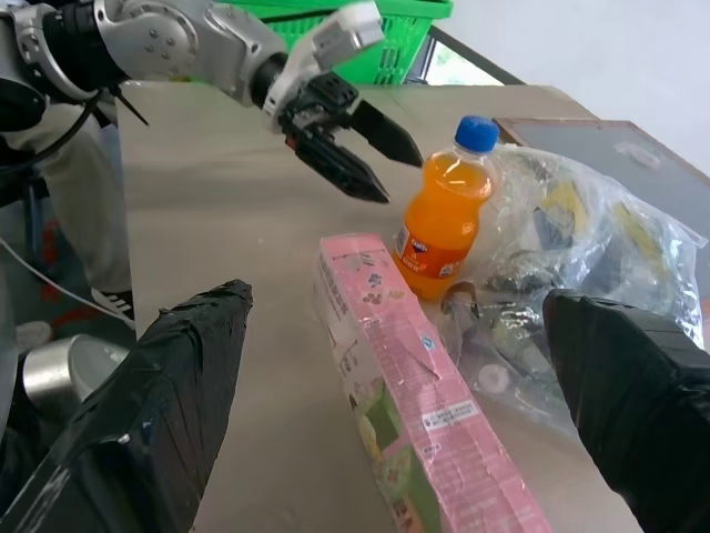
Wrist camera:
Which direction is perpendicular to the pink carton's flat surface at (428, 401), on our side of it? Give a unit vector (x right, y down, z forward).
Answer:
(0.11, -0.67, -0.73)
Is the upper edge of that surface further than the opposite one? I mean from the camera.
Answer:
yes
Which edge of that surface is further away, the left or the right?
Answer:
right
